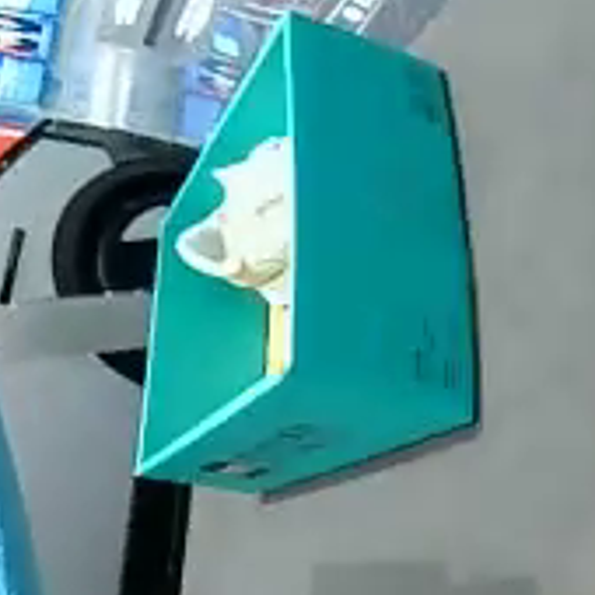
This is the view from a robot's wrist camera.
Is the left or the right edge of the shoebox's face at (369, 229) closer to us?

left

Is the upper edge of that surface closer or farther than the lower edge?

farther

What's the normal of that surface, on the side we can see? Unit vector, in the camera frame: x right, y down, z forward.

[0.46, -0.37, -0.81]

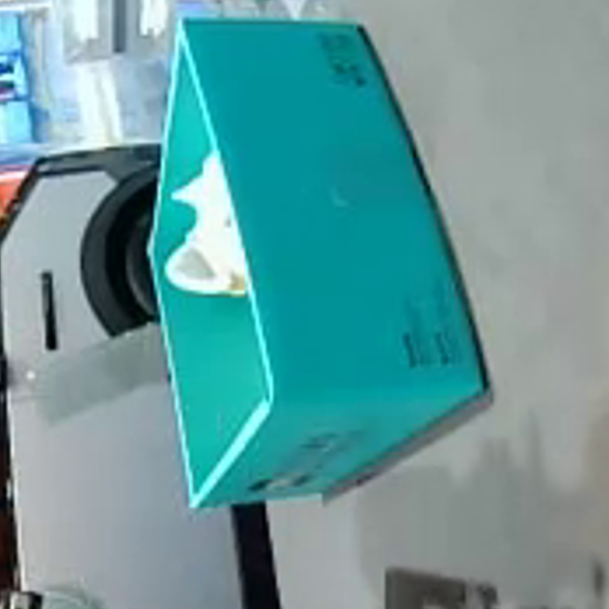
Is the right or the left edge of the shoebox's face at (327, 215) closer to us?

left

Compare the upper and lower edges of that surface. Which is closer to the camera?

lower

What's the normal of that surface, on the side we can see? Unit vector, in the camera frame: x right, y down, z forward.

[0.29, -0.42, -0.86]

